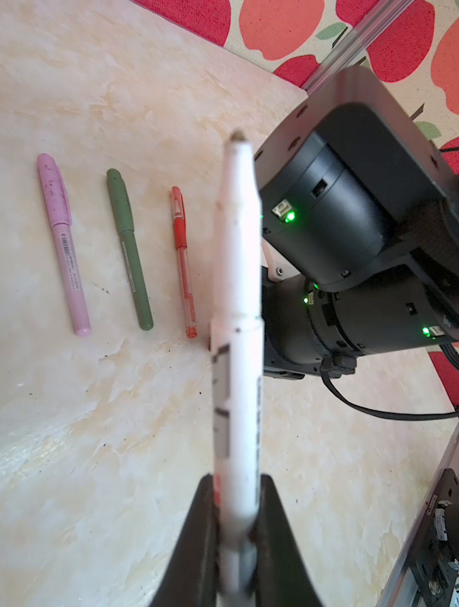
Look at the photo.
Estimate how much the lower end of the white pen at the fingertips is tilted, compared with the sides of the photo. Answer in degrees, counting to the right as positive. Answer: -1
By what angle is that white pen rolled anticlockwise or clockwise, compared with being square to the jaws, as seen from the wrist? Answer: 0 deg.
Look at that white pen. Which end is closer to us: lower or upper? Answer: The upper end.
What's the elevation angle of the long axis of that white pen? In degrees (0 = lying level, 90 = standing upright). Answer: 32 deg.
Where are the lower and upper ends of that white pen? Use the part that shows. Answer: (235, 606) and (240, 129)
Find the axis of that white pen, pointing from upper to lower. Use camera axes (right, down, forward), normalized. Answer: x=0.00, y=0.97, z=0.24
